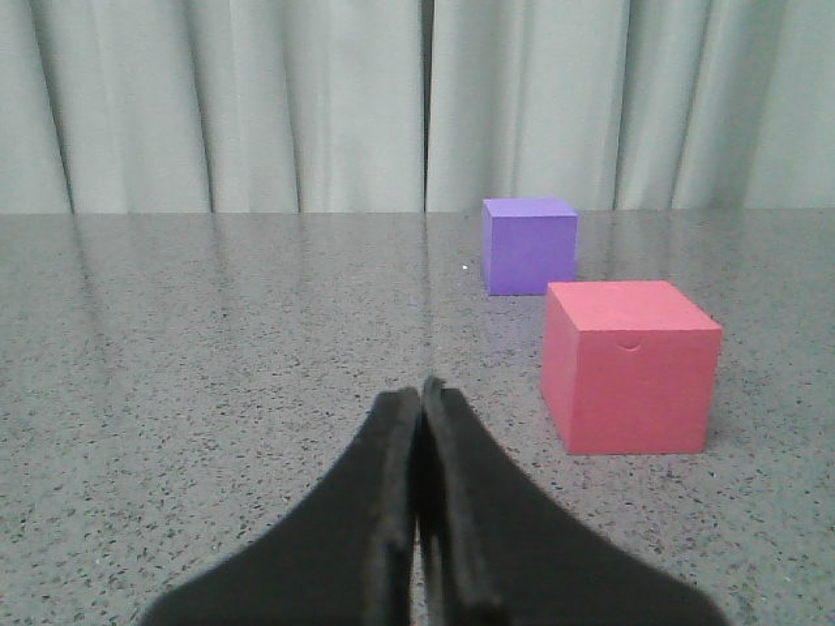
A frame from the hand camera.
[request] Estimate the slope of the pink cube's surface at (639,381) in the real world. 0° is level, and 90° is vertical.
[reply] 89°
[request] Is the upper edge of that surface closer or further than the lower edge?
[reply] Closer
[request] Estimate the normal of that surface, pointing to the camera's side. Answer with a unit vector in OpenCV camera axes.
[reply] [0.00, 0.37, -0.93]
